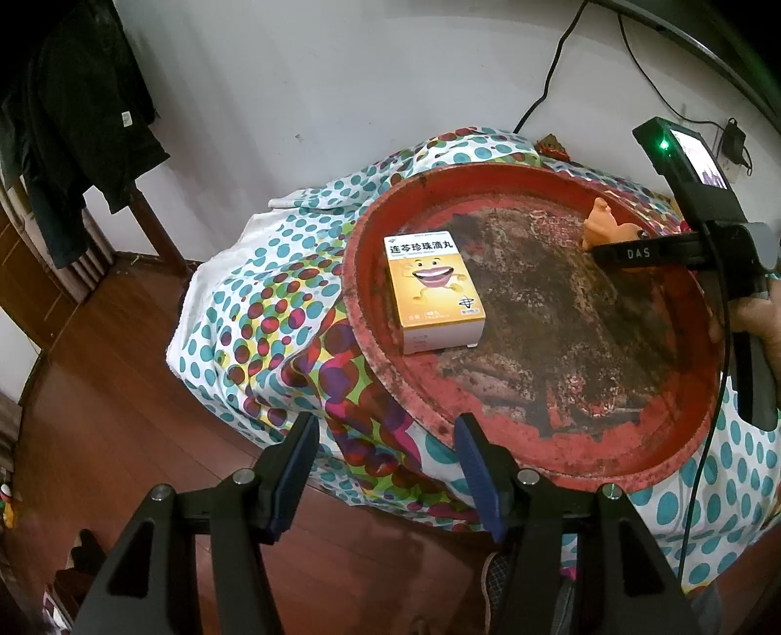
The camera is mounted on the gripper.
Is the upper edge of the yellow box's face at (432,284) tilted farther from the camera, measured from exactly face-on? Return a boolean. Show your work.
Normal (right, down, forward): (-0.04, -0.61, -0.79)
Result: true

